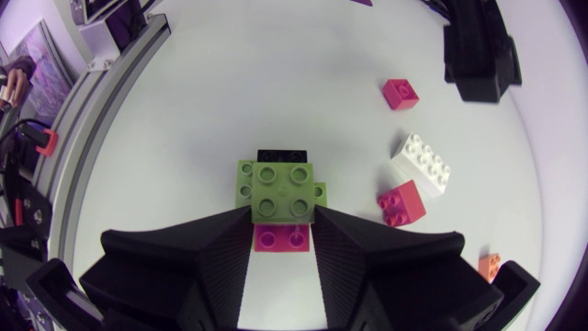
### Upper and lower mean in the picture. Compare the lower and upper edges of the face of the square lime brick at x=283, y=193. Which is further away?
The upper edge.

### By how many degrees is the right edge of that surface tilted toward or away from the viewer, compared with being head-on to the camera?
1° away from the viewer.

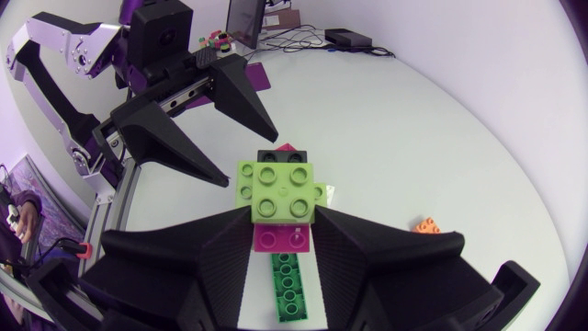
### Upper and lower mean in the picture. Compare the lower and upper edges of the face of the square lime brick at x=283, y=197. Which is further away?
The upper edge.

